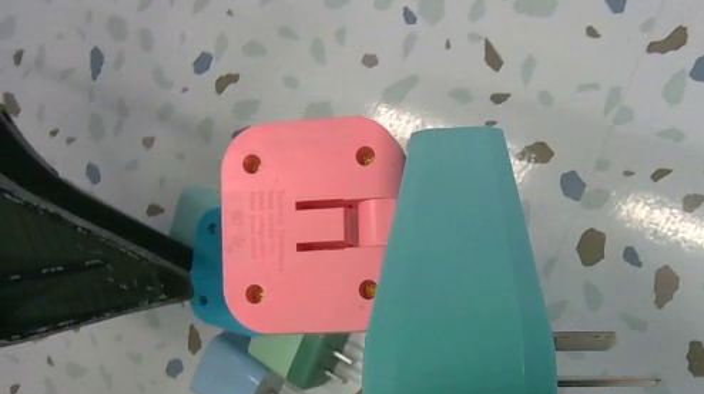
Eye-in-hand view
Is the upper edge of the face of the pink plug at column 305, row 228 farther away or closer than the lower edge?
farther away

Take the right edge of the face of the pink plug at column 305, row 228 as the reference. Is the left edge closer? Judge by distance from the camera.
no

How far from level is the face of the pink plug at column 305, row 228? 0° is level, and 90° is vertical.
11 degrees

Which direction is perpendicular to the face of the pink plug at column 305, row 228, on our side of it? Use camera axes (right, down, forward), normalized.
[-0.33, -0.20, -0.92]

